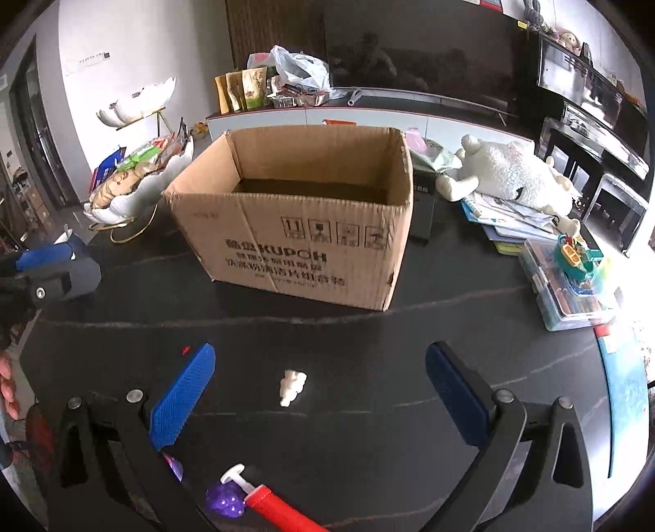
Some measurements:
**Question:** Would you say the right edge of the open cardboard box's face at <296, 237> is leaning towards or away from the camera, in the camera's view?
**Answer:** Towards the camera.

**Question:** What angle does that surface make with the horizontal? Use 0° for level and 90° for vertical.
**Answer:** 84 degrees.

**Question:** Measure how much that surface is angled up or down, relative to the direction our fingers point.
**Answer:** 40 degrees down.

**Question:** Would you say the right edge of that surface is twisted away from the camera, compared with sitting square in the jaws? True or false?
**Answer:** False.

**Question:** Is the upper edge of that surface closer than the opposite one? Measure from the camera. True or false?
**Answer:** True.

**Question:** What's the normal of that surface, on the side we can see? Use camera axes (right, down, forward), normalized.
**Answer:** x=-0.23, y=0.79, z=-0.57

